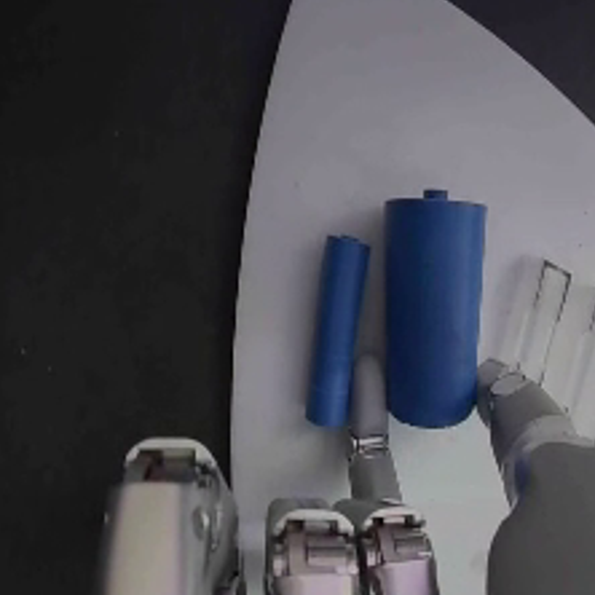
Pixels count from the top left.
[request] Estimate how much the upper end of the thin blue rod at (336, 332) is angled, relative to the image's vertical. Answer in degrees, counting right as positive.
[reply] 7
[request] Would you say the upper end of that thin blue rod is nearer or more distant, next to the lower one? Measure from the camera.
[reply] Nearer.
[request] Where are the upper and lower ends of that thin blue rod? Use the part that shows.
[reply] (349, 236) and (326, 427)
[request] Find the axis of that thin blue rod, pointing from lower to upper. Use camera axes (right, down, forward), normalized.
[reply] x=0.12, y=-0.98, z=-0.13
